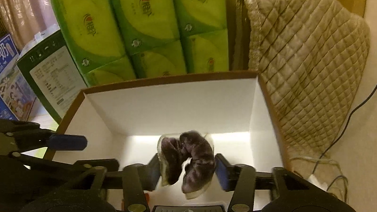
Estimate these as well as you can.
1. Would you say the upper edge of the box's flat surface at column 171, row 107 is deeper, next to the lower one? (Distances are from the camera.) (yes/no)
no
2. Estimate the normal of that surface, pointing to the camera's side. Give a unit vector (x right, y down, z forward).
(-0.05, 0.70, -0.71)
